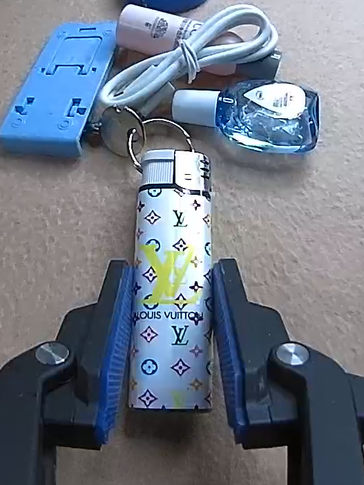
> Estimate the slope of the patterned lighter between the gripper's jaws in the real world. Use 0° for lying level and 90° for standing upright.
4 deg
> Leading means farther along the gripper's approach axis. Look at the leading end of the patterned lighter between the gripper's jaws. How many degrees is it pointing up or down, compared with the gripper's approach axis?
47 deg up
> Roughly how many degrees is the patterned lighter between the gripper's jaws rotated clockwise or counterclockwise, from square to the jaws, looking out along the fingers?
0 deg
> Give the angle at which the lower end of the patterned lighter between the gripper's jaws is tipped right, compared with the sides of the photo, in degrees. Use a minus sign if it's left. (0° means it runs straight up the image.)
0
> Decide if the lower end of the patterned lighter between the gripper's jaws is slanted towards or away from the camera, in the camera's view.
towards the camera
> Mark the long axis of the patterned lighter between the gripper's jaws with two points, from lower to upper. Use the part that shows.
x=170, y=410 and x=171, y=149
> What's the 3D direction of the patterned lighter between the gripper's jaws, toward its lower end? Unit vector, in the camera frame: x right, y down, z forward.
(0.01, 0.95, -0.31)
